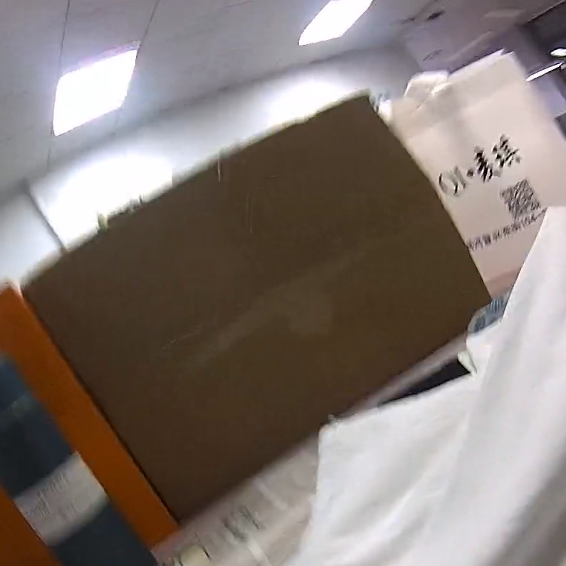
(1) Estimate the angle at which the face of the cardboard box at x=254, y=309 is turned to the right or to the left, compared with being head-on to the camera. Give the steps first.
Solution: Normal (right, down, forward): x=0.27, y=-0.17, z=-0.95
Result: right by 13°
